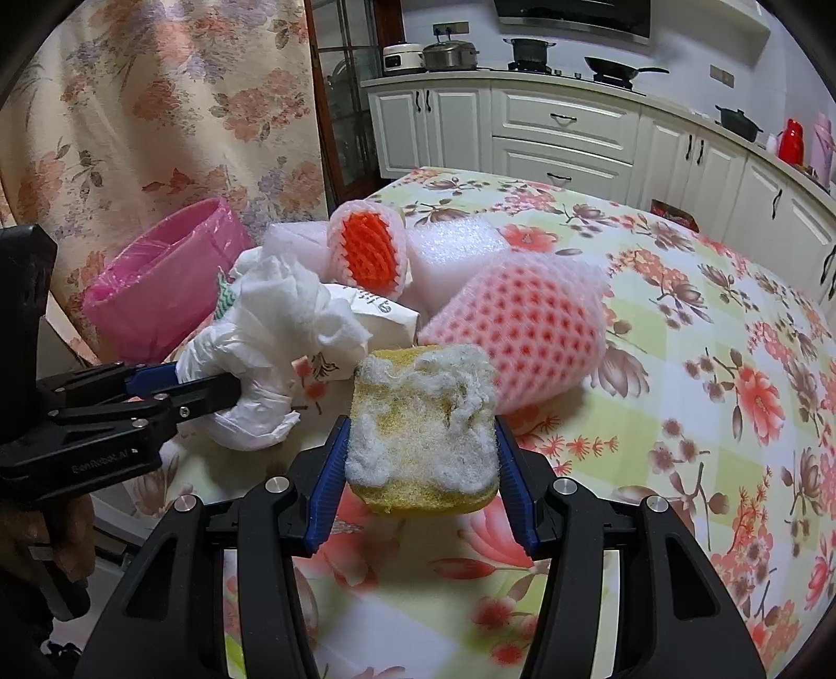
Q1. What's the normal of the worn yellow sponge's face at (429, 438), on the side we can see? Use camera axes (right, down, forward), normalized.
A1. [-0.19, -0.52, -0.83]

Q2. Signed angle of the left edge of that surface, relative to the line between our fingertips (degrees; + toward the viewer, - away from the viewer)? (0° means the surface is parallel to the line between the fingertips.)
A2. -11

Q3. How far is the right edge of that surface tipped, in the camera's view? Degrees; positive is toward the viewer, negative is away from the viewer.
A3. 9

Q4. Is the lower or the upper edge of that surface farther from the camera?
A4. the upper edge

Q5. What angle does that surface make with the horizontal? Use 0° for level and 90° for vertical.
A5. 12°

